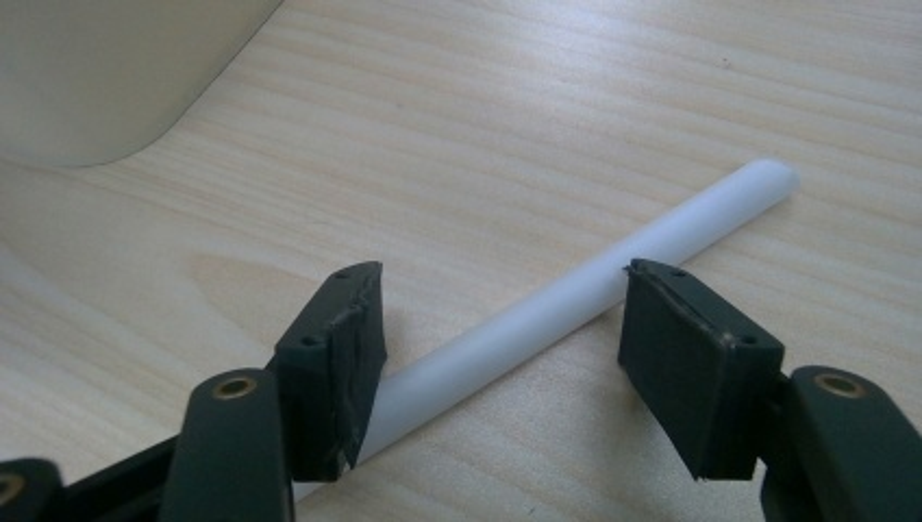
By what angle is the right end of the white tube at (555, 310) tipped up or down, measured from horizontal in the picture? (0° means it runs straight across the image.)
32° up.
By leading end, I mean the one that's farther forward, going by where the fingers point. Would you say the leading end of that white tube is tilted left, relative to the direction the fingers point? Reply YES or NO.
NO
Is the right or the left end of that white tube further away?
Right.
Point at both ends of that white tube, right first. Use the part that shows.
(786, 164) and (348, 439)
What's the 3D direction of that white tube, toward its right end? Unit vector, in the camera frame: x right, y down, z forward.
[0.85, -0.48, 0.22]
